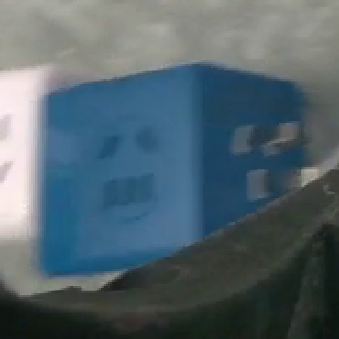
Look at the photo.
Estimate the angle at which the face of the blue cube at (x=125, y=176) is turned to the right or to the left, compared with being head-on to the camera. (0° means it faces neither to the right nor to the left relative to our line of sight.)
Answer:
left by 42 degrees
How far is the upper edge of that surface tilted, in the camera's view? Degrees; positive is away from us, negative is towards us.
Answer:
3
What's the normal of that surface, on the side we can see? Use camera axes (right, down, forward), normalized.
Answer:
[-0.64, -0.05, -0.77]
